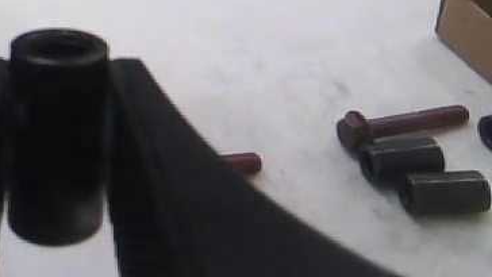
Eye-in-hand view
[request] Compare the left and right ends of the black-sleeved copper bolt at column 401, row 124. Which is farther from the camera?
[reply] right
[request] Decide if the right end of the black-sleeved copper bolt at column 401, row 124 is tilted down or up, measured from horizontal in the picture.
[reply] up
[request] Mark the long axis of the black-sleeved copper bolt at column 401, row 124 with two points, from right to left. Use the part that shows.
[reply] column 469, row 113 and column 337, row 133
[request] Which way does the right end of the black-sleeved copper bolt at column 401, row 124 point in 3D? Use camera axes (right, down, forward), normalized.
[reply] [0.85, -0.16, 0.50]
